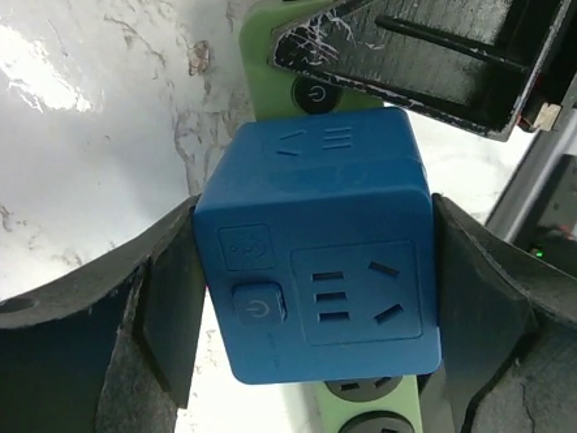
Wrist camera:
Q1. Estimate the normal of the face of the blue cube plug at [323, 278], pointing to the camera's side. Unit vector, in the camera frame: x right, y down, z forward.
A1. [-0.10, 0.46, -0.88]

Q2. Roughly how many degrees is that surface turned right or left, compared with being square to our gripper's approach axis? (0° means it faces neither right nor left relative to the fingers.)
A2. 2° left.

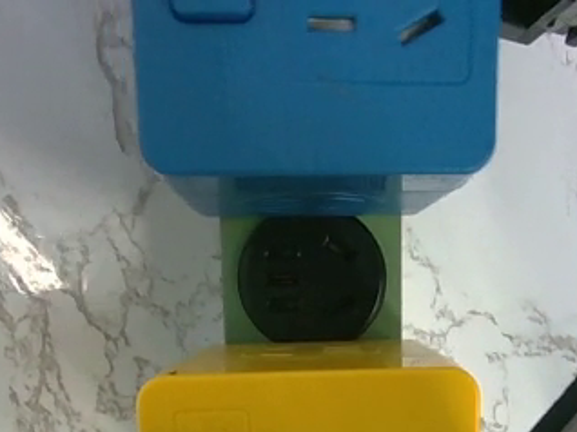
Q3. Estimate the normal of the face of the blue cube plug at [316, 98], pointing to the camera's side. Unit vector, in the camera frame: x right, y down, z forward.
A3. [0.00, -0.07, -1.00]

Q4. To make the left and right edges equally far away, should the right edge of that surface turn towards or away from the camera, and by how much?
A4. Turn it 2° towards the camera.

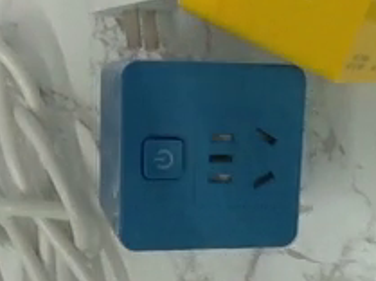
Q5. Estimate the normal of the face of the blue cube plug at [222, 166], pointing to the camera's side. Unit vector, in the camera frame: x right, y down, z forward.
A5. [0.23, 0.09, -0.97]

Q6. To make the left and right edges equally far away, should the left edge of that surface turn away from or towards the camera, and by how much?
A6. Turn it 16° away from the camera.

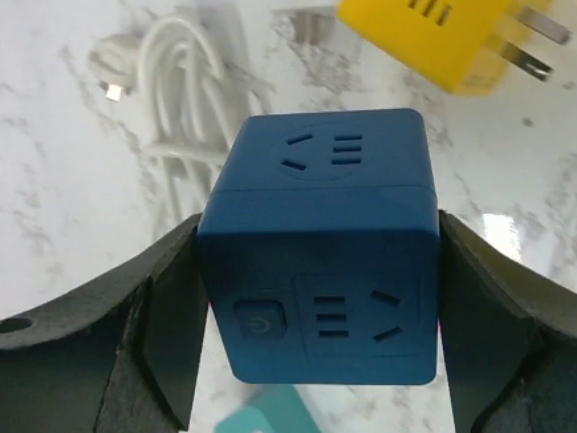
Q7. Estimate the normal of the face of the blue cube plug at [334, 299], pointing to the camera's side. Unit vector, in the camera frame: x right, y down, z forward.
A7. [-0.13, 0.59, -0.80]

